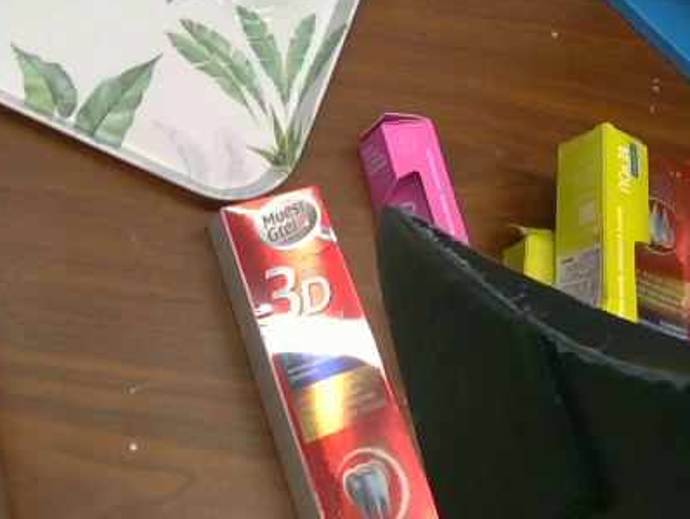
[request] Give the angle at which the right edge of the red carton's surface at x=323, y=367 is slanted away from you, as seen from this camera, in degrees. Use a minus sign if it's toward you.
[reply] 17
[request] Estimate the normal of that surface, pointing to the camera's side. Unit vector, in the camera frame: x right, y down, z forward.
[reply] [0.33, -0.21, -0.92]
